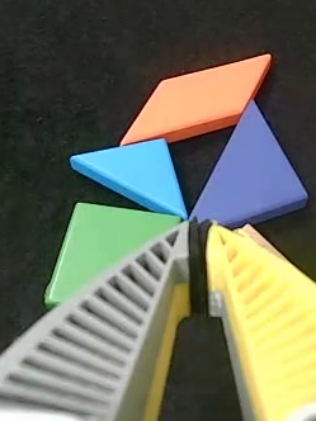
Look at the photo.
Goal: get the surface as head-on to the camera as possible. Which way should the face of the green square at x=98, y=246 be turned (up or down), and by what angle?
turn it down by 26°
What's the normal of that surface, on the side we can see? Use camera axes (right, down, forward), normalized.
(-0.03, -0.48, -0.87)
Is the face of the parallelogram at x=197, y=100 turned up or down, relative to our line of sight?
up
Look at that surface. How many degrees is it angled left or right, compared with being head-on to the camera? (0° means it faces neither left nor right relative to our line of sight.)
0°
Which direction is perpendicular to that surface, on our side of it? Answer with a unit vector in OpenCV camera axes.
(-0.06, -0.54, -0.84)
